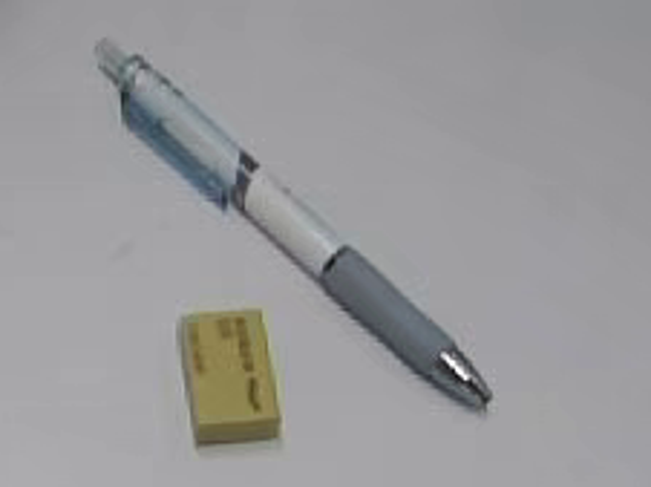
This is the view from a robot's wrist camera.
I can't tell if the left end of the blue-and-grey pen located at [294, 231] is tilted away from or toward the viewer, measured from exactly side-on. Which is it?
away
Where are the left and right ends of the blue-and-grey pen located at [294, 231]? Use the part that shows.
[93, 52] and [488, 402]
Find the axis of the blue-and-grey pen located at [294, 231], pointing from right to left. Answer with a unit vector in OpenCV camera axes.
x=-0.72, y=-0.61, z=0.33
